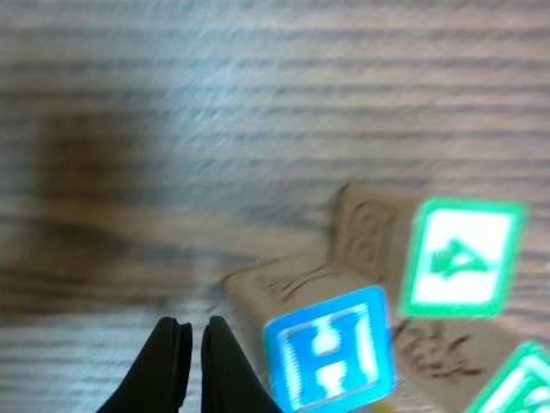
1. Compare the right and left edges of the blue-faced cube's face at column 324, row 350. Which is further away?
right
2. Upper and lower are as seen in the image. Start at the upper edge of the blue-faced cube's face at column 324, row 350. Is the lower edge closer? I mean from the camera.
no
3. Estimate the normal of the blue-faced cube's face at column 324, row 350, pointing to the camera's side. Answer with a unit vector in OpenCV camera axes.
[0.40, 0.15, -0.90]
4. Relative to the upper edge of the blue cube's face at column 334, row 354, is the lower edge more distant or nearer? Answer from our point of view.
more distant
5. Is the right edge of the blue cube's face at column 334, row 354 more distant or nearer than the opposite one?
more distant
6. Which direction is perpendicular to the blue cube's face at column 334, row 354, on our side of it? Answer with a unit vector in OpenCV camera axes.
[0.40, 0.15, -0.90]
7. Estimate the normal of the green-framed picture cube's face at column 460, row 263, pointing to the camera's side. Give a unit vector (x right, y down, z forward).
[0.38, 0.16, -0.91]
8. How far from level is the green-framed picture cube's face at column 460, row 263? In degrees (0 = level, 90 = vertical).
1°
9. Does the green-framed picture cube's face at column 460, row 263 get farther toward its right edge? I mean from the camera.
yes
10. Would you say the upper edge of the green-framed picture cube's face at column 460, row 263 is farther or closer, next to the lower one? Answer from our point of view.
closer
